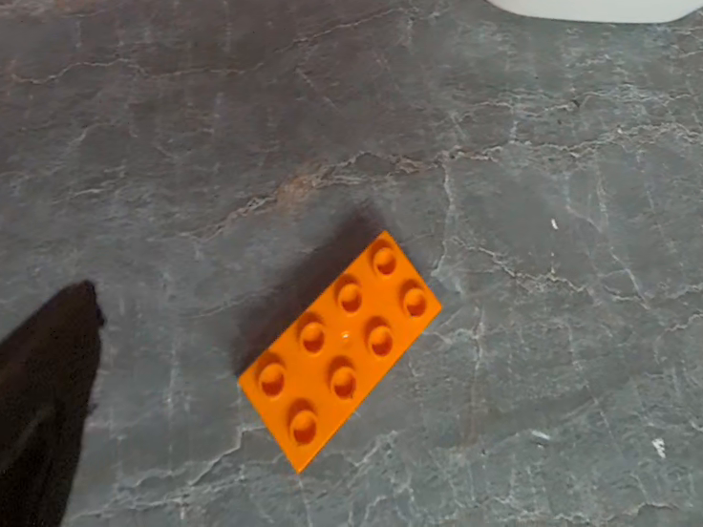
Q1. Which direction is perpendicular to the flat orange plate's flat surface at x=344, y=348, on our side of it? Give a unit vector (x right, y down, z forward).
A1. (0.15, -0.12, -0.98)

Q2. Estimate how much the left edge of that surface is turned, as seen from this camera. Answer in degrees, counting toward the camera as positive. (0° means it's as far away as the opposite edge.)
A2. 8

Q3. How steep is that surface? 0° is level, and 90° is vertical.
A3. 2°

